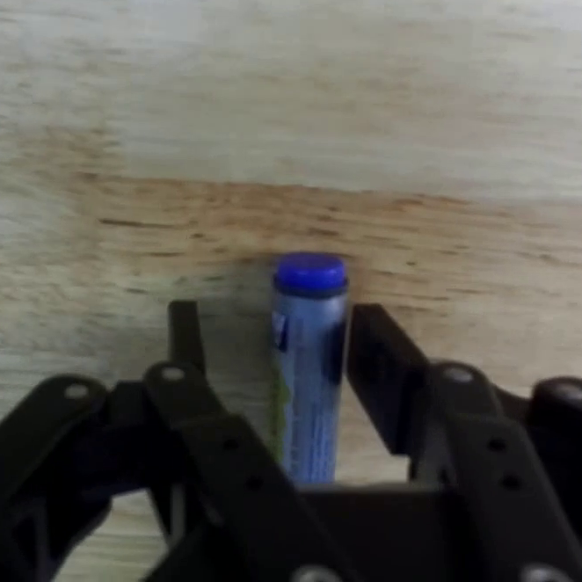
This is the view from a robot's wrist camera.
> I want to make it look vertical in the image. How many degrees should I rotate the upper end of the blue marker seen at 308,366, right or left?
Turn it left by 4°
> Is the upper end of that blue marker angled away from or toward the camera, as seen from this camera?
Toward
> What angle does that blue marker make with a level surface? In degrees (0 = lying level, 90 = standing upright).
0°
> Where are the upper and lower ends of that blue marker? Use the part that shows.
316,253 and 300,484
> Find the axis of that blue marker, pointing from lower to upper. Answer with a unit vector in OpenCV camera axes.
(0.06, -0.94, -0.32)
